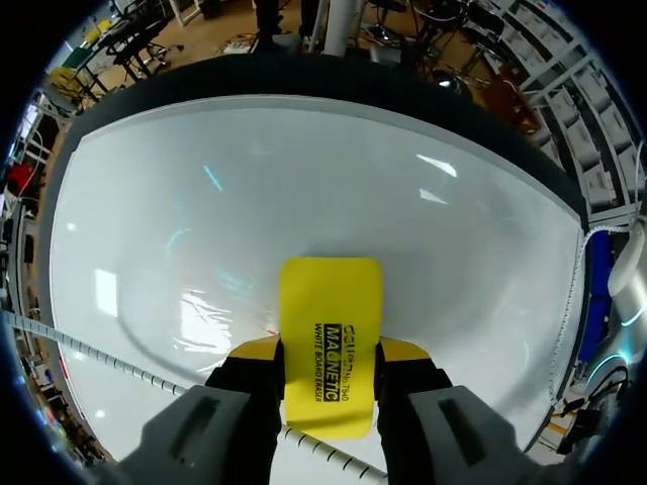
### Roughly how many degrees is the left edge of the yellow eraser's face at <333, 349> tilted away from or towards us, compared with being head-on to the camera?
Towards by 2 degrees.

